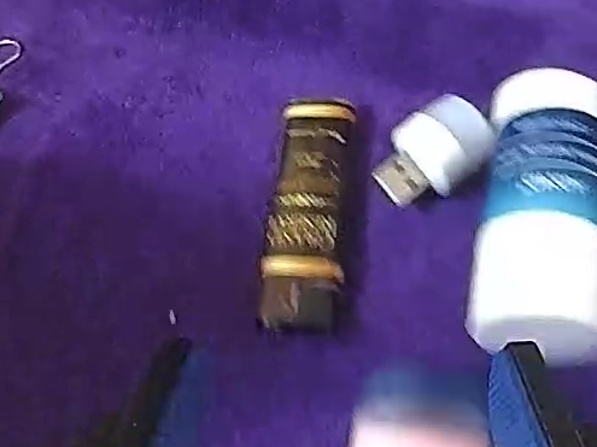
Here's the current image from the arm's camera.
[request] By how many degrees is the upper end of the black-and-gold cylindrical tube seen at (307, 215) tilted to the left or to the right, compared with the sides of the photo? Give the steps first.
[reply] Ends: upper (322, 98); lower (293, 332)
Result: right by 7 deg
